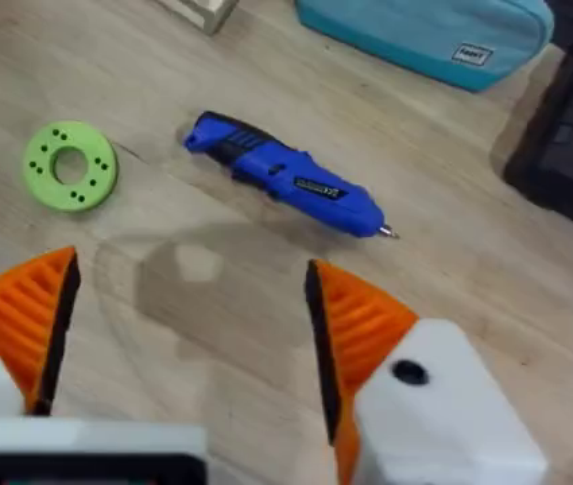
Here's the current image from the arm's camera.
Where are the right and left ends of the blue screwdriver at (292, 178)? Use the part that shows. (397, 237) and (194, 122)
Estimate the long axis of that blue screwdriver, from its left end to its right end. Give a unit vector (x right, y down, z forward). (0.85, 0.50, 0.16)
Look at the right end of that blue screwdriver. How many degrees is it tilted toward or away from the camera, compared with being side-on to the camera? 6 deg away.
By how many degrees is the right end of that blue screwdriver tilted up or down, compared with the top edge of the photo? 29 deg down.
